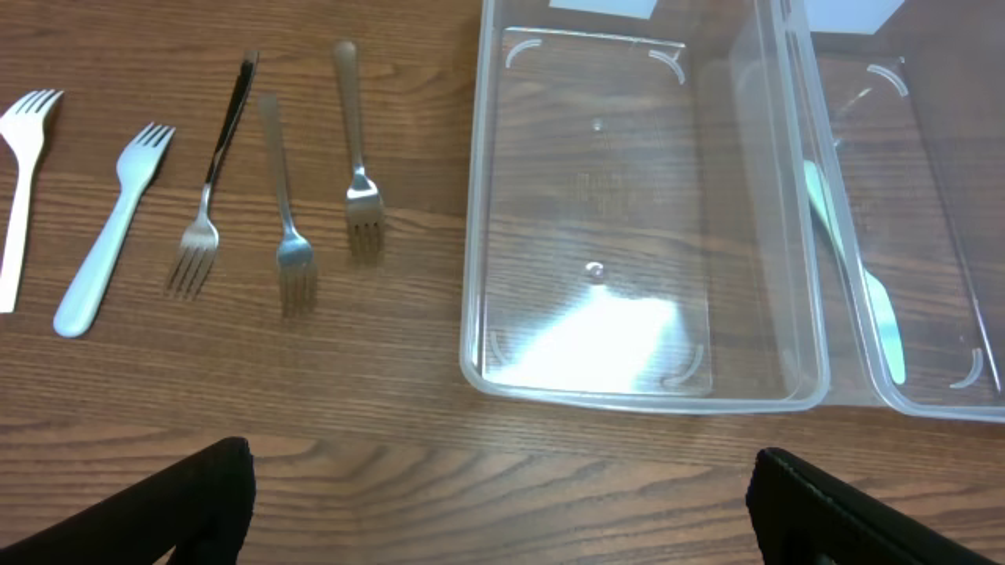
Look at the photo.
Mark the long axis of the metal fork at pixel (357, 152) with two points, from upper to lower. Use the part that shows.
(343, 41) and (369, 253)

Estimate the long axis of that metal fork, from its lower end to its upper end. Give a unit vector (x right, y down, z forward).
(-0.19, -0.94, 0.29)

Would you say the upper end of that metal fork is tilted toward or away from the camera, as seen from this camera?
away

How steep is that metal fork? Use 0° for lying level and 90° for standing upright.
1°

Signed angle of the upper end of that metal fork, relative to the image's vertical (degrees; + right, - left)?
-7

